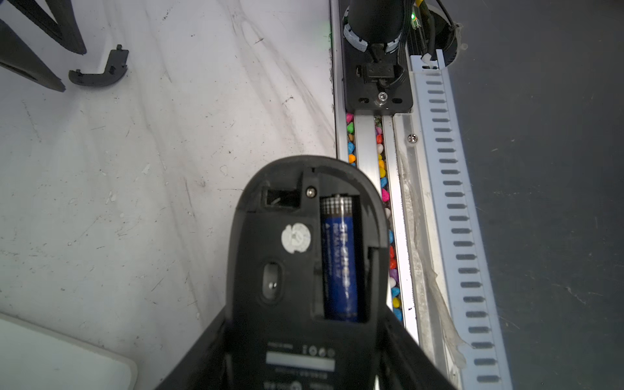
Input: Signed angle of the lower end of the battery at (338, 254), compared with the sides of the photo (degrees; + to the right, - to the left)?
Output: 3
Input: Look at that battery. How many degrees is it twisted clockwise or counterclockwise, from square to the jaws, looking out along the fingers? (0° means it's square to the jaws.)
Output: CCW by 1 degree
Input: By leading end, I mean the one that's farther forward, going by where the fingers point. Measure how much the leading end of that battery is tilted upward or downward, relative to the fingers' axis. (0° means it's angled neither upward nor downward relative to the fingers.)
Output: up by 52 degrees
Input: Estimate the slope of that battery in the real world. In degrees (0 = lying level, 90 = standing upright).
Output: 5 degrees
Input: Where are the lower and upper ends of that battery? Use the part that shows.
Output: (341, 321) and (336, 195)
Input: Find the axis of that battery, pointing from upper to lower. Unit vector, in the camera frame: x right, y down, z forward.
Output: x=0.03, y=0.98, z=-0.18
